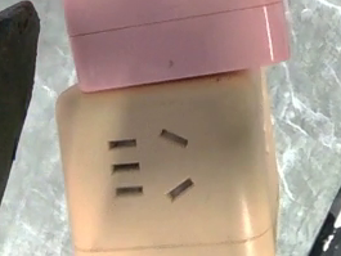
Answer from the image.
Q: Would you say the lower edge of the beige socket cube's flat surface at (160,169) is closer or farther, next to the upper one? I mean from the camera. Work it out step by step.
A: Normal (right, down, forward): [-0.21, 0.28, -0.93]
Result: farther
